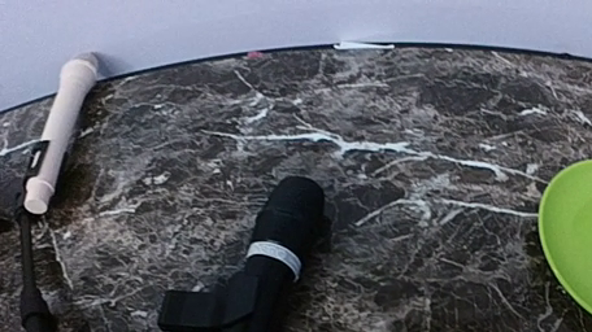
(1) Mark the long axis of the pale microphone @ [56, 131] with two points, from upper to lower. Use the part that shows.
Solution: [87, 52] and [33, 213]
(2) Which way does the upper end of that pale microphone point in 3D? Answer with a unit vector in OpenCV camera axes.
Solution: x=-0.10, y=-0.74, z=0.67
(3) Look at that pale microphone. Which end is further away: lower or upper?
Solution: upper
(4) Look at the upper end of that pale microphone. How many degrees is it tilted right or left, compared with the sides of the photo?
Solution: 19° right
